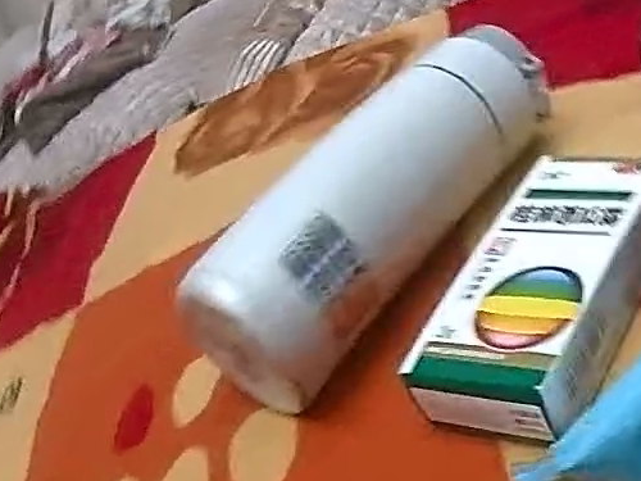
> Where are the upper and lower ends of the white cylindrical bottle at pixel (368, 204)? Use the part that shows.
(530, 52) and (225, 374)
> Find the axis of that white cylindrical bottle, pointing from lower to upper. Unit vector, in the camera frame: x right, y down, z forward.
x=0.63, y=-0.65, z=0.42
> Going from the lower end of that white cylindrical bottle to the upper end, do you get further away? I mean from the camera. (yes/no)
Yes.
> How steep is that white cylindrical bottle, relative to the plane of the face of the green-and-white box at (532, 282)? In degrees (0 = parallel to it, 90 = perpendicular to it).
1 deg.
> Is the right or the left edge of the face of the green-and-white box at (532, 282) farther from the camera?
Left.
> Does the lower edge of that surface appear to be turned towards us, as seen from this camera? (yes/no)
Yes.
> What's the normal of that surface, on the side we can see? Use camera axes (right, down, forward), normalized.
x=-0.47, y=-0.74, z=-0.48
